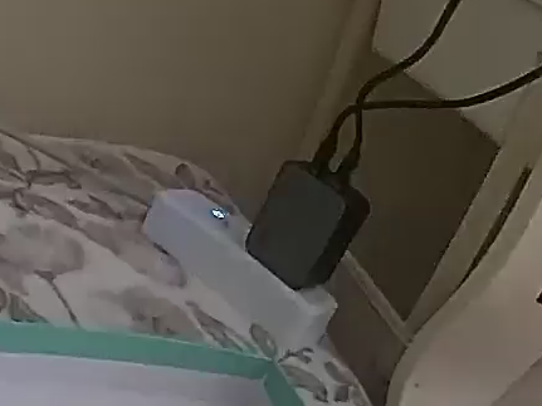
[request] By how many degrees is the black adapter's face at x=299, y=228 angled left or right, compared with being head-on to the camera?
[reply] 22° left
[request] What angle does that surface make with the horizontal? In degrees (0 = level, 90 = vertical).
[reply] 88°
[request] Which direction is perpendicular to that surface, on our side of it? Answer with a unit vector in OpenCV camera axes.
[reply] [-0.39, 0.11, -0.91]
